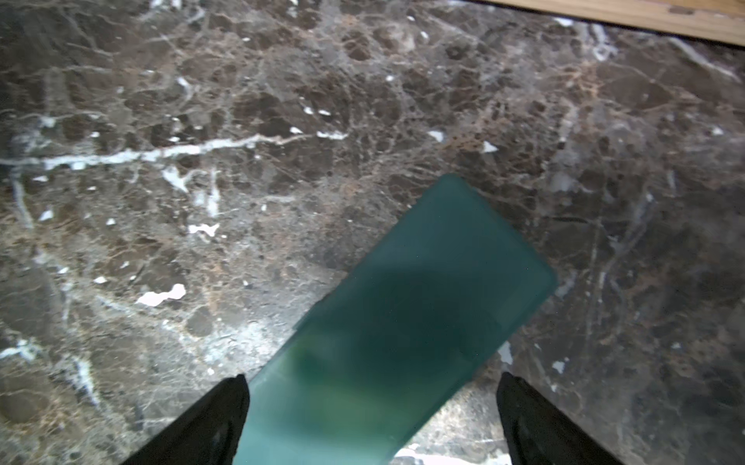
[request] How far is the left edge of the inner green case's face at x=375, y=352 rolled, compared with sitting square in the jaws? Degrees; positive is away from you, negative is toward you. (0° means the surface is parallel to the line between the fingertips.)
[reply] 5
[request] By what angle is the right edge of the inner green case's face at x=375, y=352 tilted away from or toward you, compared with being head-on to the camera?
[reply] Toward me by 4 degrees
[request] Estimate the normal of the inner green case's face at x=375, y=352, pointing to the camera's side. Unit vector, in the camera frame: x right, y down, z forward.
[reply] (-0.08, -0.04, -1.00)
